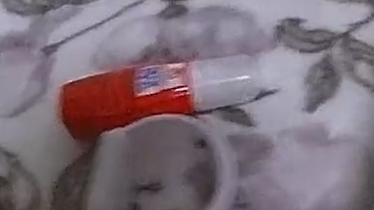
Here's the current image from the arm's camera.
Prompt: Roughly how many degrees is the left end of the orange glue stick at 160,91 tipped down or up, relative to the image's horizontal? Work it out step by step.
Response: Ends: left 58,112; right 264,75
Result: 10 degrees down

